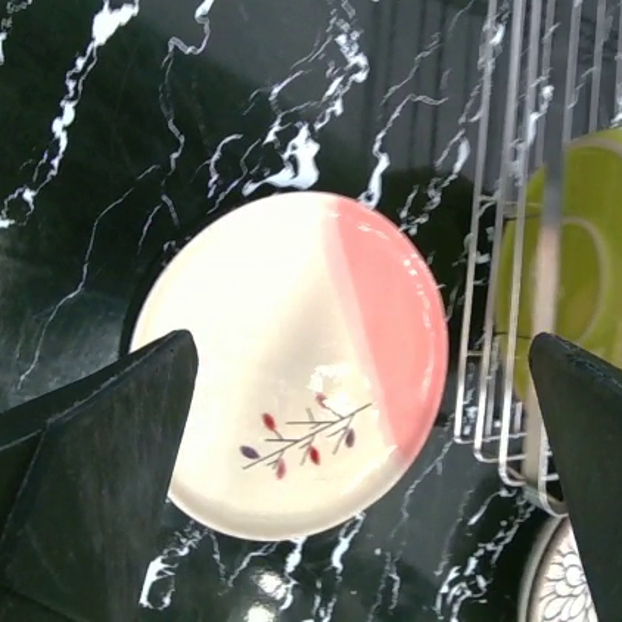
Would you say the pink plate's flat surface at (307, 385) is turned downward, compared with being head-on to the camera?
yes

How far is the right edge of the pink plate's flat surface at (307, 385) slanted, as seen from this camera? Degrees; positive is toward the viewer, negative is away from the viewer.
-26

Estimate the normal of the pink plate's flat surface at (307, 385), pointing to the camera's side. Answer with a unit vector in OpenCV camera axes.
(0.42, 0.10, -0.90)

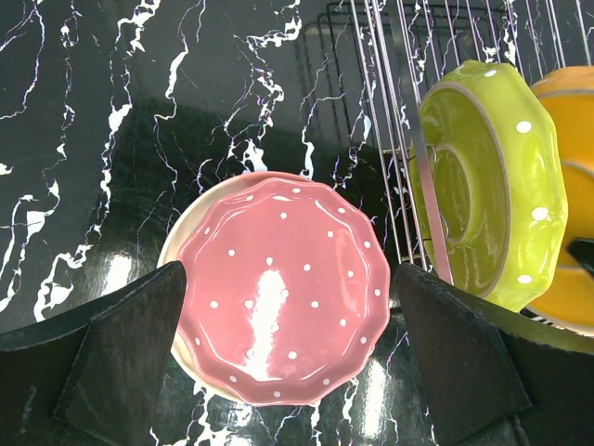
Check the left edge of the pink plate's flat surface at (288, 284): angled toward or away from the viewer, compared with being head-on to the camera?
toward

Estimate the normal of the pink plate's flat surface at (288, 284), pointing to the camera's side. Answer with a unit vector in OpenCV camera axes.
(0.30, -0.07, -0.95)

